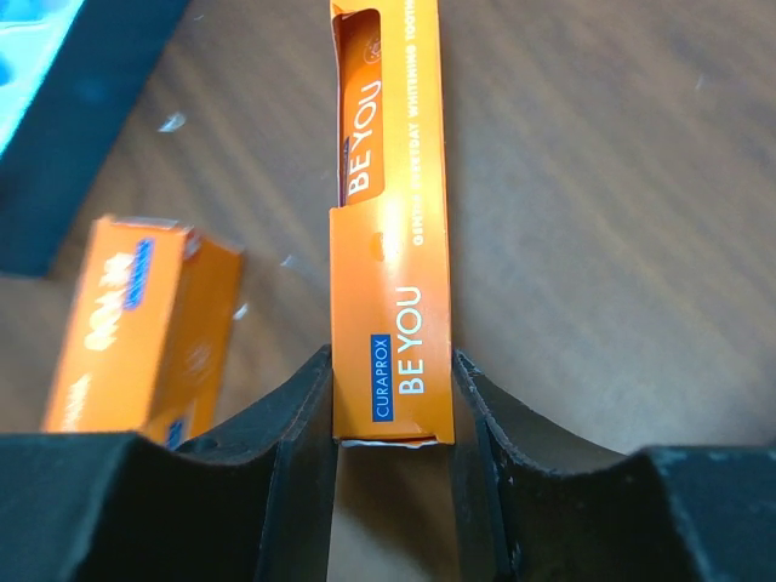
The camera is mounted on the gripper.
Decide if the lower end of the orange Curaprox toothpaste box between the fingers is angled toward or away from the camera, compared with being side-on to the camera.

Toward the camera.

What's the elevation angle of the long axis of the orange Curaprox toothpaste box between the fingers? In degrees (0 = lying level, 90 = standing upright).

4°.

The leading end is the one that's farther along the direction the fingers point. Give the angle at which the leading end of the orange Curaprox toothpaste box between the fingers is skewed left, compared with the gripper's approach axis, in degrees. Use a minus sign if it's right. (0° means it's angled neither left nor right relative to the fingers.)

1

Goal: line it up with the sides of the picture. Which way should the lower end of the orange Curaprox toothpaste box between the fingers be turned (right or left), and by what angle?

0°.

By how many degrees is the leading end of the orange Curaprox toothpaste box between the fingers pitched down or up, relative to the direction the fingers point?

27° up.

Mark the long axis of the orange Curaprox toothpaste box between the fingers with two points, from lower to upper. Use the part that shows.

(391, 446) and (388, 0)

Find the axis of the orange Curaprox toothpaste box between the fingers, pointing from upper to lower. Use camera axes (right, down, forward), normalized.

x=0.00, y=0.97, z=-0.23

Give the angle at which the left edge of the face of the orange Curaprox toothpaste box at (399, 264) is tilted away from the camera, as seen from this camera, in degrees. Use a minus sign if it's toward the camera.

7

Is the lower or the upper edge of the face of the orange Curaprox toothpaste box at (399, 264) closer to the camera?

The lower edge.

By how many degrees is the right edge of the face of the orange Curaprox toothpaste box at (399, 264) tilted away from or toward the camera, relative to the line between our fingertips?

7° toward the camera.

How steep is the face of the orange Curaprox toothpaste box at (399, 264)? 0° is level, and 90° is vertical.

4°.

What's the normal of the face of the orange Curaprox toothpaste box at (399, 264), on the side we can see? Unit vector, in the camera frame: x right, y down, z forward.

x=-0.14, y=-0.19, z=-0.97

